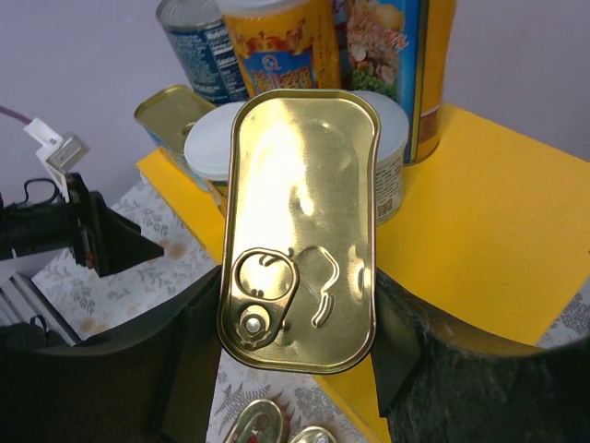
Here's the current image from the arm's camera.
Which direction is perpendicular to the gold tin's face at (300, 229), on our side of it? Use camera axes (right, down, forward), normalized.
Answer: [-0.08, -0.23, -0.97]
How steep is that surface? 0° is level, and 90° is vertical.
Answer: 23°
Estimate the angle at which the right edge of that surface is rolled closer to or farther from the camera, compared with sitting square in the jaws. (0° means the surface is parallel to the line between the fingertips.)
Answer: 4° closer to the camera
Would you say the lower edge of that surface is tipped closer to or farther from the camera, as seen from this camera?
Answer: closer to the camera
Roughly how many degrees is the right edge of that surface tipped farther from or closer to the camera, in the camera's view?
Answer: 4° closer to the camera
